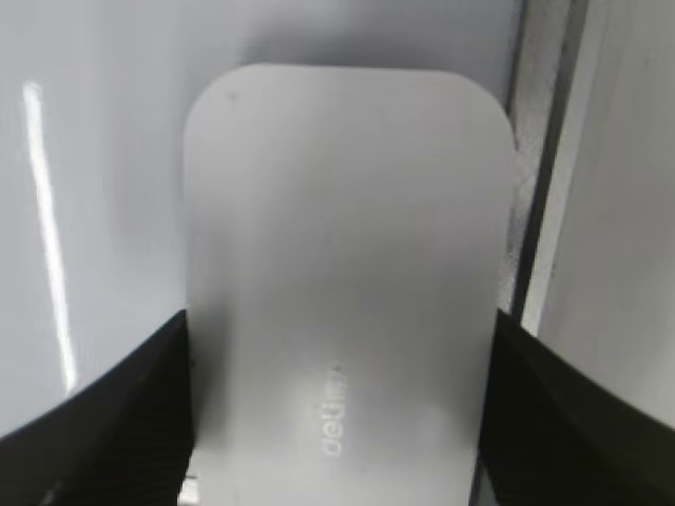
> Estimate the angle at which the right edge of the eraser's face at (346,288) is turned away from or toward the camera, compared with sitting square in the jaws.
3° toward
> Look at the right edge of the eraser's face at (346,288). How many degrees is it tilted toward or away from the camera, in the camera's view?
1° toward
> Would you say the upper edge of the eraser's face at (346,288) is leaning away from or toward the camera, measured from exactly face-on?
toward
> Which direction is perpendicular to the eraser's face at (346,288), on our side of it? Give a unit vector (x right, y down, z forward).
[-0.04, 0.26, -0.96]
